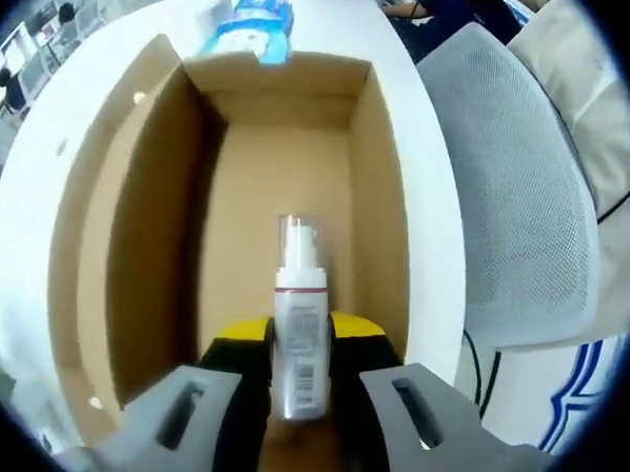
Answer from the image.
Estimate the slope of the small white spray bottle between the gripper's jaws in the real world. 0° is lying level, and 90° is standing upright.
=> 9°.
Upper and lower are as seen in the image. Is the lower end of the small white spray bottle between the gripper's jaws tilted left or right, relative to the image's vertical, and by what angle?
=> 0°.
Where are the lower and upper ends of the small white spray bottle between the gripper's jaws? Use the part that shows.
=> <300, 421> and <299, 215>
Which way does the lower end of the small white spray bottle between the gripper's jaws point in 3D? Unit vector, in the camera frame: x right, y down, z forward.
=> [0.03, 0.94, -0.35]
